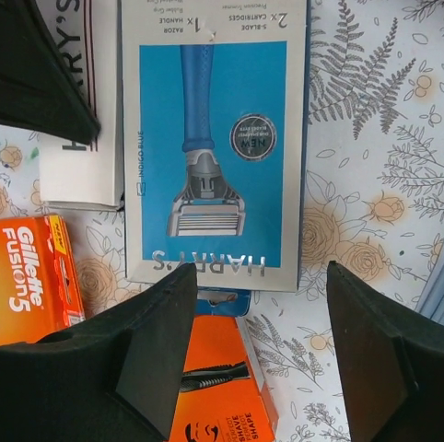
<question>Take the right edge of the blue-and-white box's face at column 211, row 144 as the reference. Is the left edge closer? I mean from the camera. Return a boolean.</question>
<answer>False</answer>
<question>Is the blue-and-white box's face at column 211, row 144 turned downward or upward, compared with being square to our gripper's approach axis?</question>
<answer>Up</answer>
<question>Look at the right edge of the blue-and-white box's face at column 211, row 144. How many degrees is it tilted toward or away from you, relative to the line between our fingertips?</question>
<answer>Toward by 7 deg</answer>
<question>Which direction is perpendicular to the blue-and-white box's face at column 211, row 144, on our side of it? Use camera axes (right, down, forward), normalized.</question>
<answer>[-0.25, 0.11, -0.96]</answer>
